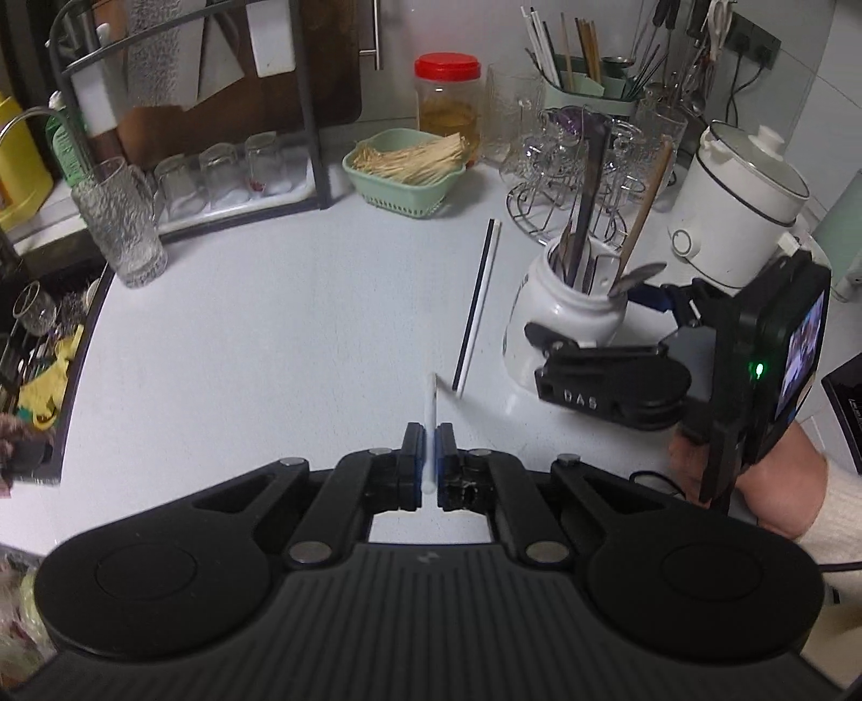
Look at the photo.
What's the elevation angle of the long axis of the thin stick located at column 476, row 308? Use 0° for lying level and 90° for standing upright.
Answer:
0 degrees
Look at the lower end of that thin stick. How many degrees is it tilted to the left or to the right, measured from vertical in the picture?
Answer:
13 degrees to the left
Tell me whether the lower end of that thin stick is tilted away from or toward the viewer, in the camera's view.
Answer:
toward the viewer
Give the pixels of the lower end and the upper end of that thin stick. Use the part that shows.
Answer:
column 455, row 396 and column 496, row 219
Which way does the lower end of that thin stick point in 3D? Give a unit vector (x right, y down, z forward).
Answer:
[-0.24, 0.81, -0.54]
